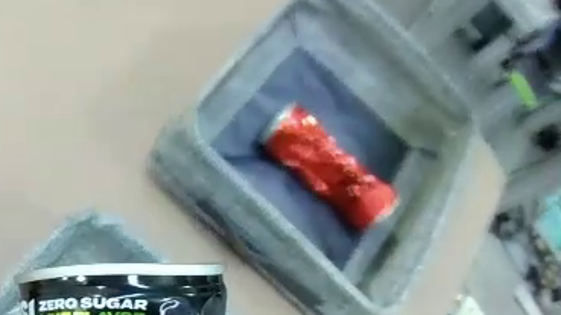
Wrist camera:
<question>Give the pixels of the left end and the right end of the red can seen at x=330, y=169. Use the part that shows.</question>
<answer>x=273, y=120 and x=384, y=222</answer>
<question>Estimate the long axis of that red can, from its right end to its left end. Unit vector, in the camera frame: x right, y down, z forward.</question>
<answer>x=-0.76, y=-0.65, z=-0.04</answer>
